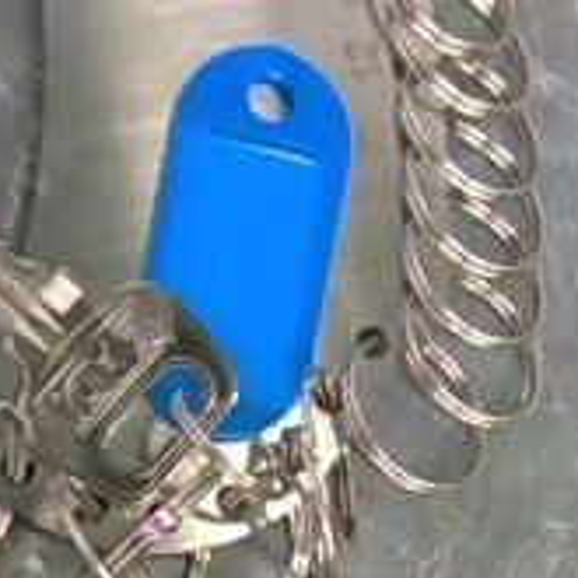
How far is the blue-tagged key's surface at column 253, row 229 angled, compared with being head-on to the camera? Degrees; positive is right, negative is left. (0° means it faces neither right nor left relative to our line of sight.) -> 6
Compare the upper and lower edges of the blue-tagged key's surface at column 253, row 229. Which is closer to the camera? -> the lower edge
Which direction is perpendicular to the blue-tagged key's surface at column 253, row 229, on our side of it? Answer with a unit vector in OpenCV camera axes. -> (0.12, -0.32, -0.94)
